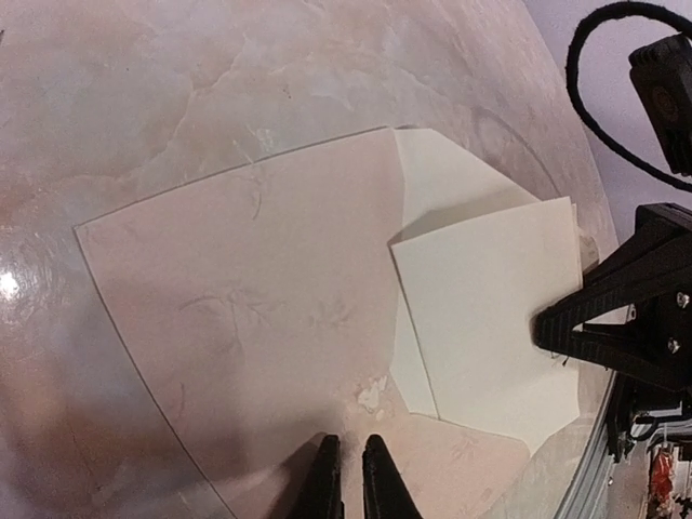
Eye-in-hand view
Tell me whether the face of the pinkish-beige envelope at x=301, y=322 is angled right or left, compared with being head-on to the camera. right
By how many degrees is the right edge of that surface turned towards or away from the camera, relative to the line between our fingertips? 39° away
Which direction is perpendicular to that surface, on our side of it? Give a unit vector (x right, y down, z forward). [0.62, -0.18, -0.76]
